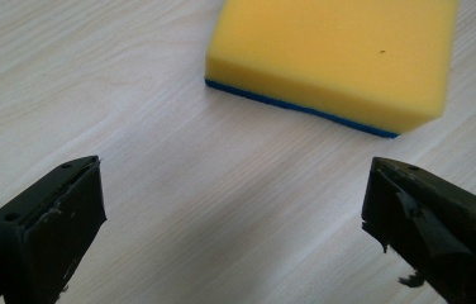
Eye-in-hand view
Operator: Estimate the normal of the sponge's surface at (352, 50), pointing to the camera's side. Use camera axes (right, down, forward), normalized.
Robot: x=0.11, y=-0.21, z=-0.97
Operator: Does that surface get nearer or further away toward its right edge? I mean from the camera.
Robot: Further away.
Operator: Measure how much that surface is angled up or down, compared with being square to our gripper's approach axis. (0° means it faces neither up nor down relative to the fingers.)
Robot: Up by 30°.
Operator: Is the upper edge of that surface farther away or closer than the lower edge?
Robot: Farther away.
